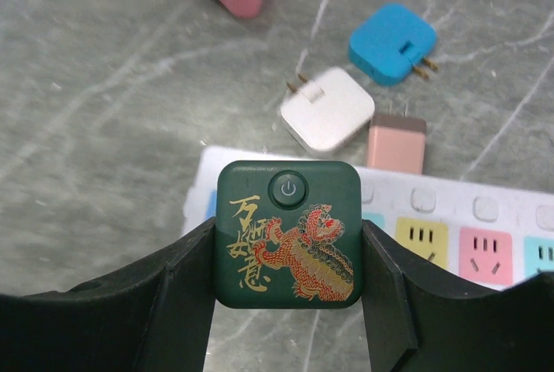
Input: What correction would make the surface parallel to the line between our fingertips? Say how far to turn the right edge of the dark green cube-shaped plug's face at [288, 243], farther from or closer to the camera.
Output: Turn it 1° farther from the camera
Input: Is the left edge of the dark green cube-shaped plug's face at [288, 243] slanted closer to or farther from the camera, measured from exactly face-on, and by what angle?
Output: 5° farther
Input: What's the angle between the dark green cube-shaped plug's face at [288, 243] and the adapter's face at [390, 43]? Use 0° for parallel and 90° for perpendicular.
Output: 4°
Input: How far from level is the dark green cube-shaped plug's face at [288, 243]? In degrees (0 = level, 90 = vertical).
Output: 6°
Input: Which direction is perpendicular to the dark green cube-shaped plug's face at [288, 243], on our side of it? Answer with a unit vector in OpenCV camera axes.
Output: x=-0.11, y=-0.19, z=-0.98
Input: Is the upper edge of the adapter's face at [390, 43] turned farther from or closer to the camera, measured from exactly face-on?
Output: Farther
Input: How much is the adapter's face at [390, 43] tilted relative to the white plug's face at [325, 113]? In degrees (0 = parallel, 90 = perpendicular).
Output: 2°
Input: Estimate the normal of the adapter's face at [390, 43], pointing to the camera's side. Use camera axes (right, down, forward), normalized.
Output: x=-0.09, y=-0.25, z=-0.96
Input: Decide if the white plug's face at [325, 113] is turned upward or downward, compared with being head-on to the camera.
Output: Up
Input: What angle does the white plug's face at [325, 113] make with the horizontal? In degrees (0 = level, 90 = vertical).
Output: 1°
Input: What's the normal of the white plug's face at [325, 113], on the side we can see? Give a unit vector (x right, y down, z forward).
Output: x=-0.10, y=-0.29, z=-0.95
